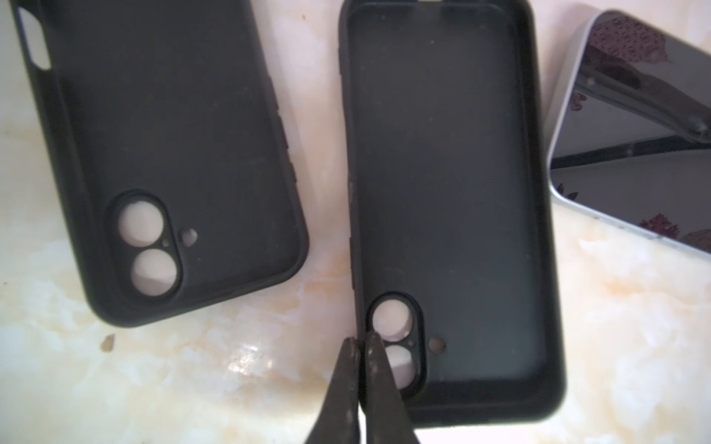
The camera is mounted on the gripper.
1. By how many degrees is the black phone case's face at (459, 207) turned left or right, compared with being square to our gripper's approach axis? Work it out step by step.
Normal (right, down, forward): [0.04, 0.05, -1.00]
Fingers: [0.00, -0.48, 0.88]
Result: 3 deg right
